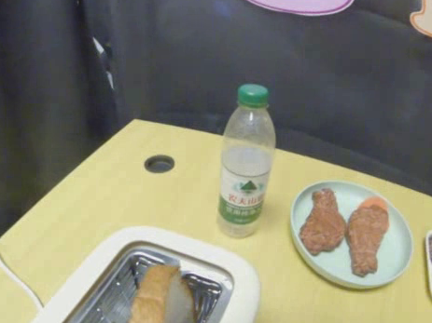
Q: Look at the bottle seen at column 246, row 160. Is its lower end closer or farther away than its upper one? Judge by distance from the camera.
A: farther away
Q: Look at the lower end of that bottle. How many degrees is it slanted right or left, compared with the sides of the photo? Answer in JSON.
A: {"direction": "left", "degrees": 7}
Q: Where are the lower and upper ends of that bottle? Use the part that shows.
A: column 234, row 237 and column 253, row 84
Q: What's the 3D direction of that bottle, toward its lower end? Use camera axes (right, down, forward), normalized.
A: x=-0.06, y=0.89, z=0.45
